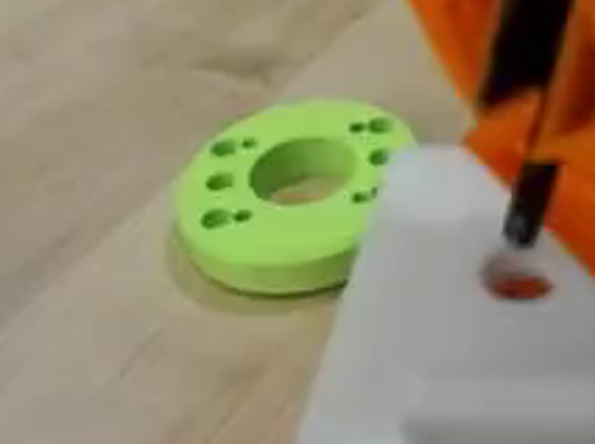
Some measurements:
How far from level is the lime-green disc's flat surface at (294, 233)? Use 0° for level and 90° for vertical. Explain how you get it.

Normal (right, down, forward): (-0.18, -0.70, -0.69)
Up: (-0.18, -0.71, -0.69)
Result: 0°

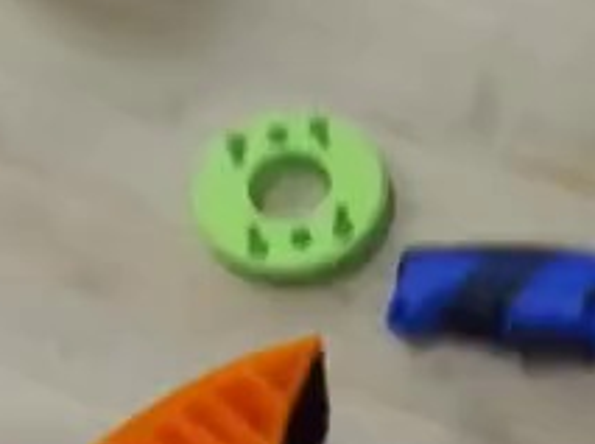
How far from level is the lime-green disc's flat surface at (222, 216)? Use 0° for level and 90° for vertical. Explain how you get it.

Normal (right, down, forward): (-0.17, -0.49, -0.85)
Up: (-0.17, -0.49, -0.86)
Result: 0°

